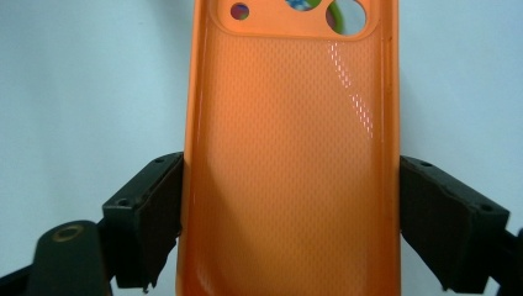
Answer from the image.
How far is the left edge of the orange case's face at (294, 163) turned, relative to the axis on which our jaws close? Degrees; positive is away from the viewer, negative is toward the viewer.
-1

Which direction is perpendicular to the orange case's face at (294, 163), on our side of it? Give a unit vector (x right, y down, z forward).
x=0.02, y=-0.14, z=-0.99

